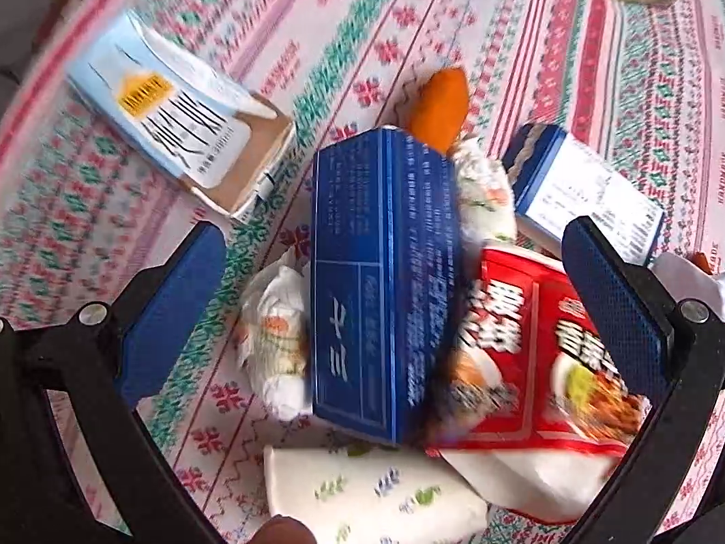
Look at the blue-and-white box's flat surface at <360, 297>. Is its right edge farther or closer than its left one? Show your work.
Normal (right, down, forward): (-0.58, 0.00, -0.81)
Result: Closer.
